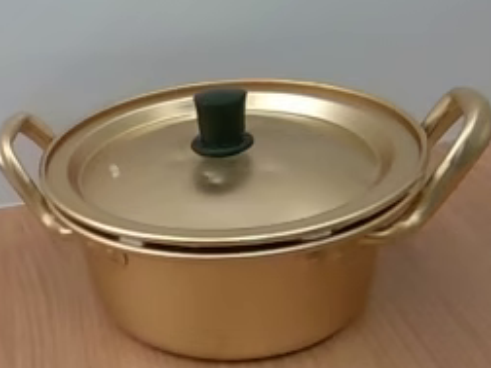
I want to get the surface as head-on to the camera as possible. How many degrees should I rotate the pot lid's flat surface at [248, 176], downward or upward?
Turn it 63° downward
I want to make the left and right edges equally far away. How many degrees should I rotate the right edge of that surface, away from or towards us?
Turn it 5° away from us
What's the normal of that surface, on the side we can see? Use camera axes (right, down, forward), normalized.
x=-0.04, y=-0.89, z=-0.46
